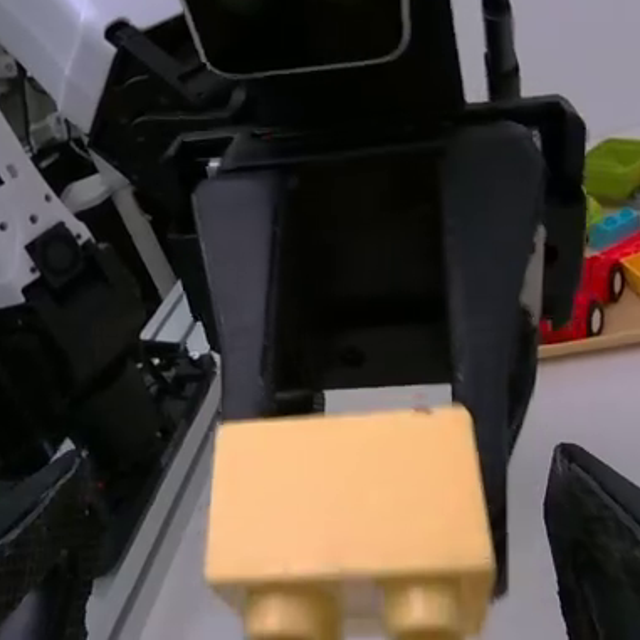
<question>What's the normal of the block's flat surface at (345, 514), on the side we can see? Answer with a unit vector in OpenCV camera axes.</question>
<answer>(-0.16, -0.52, -0.84)</answer>
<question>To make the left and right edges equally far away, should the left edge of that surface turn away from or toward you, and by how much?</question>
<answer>Turn it toward me by 8°</answer>
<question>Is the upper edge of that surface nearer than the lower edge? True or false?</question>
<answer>False</answer>
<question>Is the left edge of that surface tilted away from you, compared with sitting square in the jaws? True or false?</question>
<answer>True</answer>
